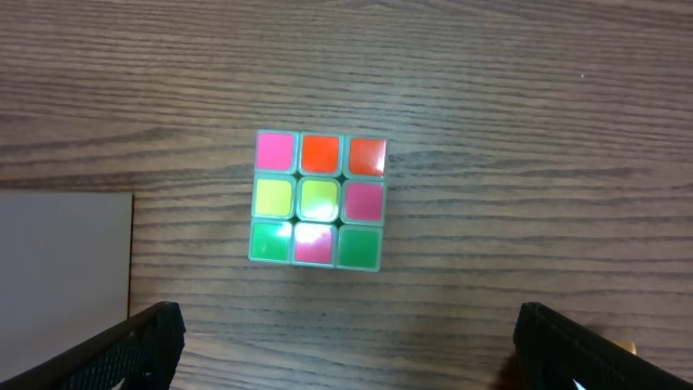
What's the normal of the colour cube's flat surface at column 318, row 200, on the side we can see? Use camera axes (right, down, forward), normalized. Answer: (-0.04, 0.00, -1.00)
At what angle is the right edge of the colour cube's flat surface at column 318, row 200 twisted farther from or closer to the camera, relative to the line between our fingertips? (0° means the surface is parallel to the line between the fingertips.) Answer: 2° closer.
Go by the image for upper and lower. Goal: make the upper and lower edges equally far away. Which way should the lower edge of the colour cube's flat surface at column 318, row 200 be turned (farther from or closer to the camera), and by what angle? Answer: Turn it 1° closer to the camera.
